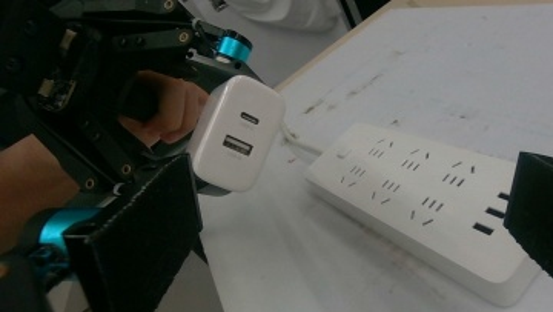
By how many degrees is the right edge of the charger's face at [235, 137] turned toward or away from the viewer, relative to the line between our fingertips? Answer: Away from the viewer by 23°
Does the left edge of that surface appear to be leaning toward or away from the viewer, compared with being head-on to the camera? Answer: Toward the viewer
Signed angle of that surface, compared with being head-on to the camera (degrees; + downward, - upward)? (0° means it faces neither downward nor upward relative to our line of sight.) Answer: 0
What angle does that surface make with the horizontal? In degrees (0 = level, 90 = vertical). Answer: 74°
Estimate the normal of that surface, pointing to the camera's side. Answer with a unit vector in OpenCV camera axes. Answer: x=0.26, y=0.05, z=-0.96
